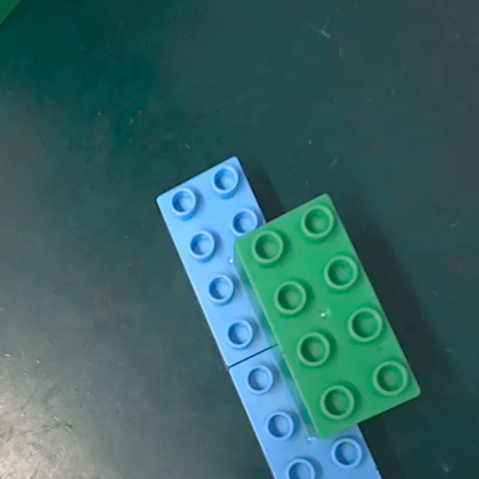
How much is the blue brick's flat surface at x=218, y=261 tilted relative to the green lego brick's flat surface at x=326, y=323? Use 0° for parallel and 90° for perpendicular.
6°
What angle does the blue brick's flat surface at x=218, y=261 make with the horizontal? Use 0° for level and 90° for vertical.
2°
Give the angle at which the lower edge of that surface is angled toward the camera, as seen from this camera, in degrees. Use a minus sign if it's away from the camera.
17
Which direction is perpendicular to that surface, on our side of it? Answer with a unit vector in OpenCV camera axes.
x=0.01, y=-0.33, z=-0.94
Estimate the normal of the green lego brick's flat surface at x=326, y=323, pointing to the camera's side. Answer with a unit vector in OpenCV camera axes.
x=0.11, y=-0.31, z=-0.94
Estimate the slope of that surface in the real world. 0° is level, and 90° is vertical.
5°
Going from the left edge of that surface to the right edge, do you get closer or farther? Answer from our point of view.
Farther
